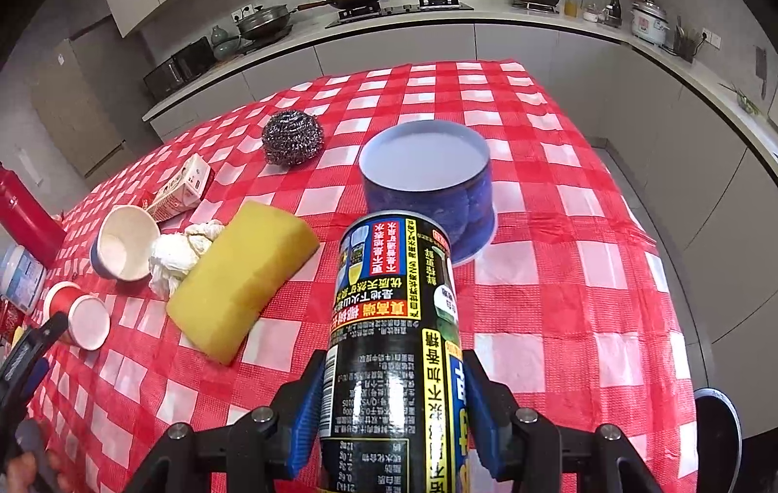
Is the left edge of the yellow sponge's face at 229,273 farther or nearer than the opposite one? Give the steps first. Normal (right, down, forward): [-0.16, -0.59, -0.79]
Result: farther
